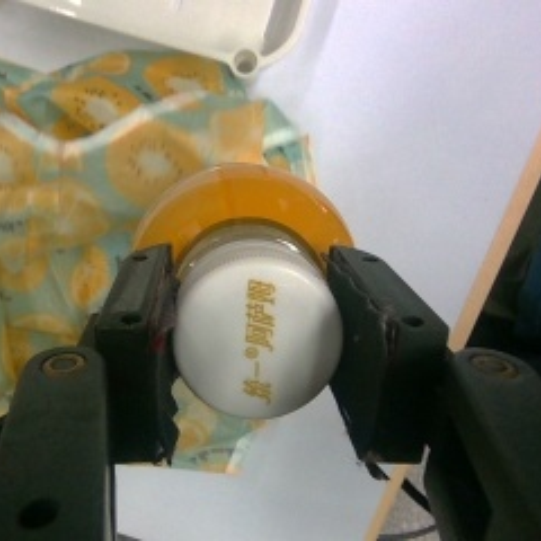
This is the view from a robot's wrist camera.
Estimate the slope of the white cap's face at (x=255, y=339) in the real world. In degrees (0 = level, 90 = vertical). 3°
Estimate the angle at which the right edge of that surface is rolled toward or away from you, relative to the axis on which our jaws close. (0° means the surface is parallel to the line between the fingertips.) 0°
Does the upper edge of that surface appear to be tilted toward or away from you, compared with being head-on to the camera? Toward
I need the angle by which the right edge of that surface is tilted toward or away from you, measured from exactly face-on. Away by 5°
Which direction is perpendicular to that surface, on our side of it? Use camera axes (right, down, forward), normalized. [0.12, 0.20, -0.97]
